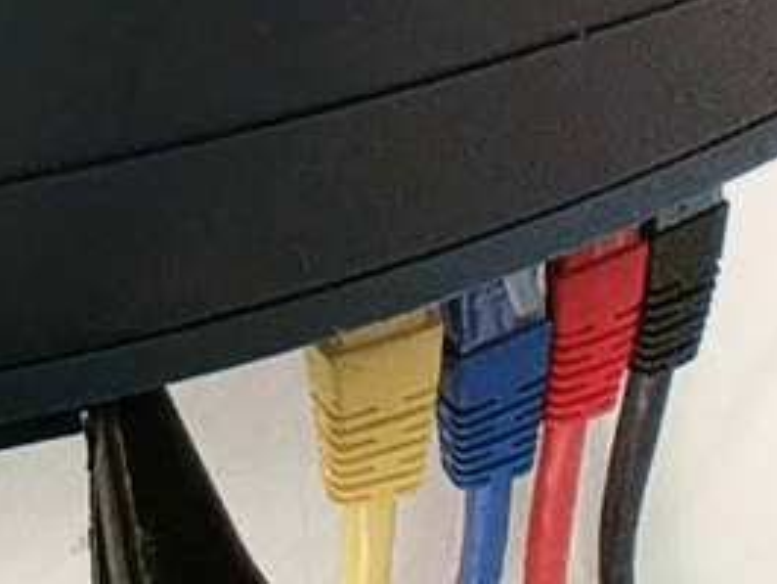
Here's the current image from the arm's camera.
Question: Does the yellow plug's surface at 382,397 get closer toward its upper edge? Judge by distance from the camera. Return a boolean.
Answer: true

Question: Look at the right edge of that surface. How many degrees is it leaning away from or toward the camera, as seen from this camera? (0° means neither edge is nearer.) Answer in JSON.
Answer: {"direction": "away", "degrees": 28}

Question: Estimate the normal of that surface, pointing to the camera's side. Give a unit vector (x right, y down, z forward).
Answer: [0.42, 0.40, -0.81]

